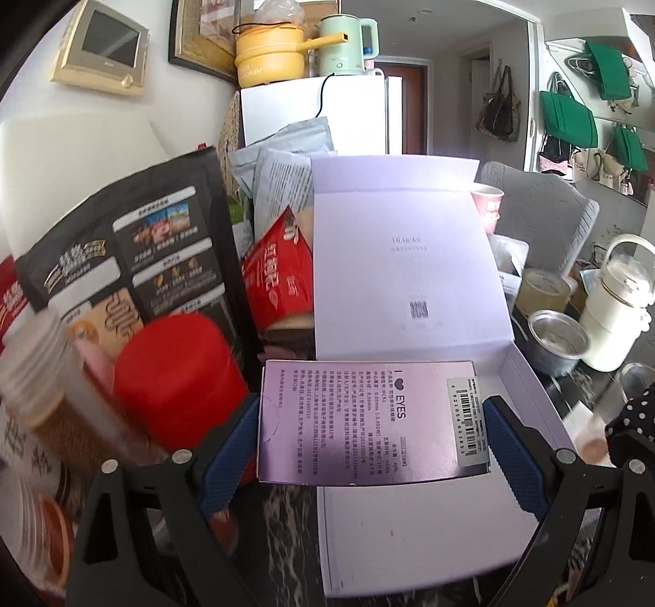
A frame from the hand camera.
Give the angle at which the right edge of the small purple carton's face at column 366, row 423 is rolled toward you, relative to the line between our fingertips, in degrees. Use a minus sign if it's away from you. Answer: -4
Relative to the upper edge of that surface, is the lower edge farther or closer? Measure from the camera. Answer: closer
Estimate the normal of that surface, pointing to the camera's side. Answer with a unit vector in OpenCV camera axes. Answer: x=-0.04, y=-0.55, z=-0.83
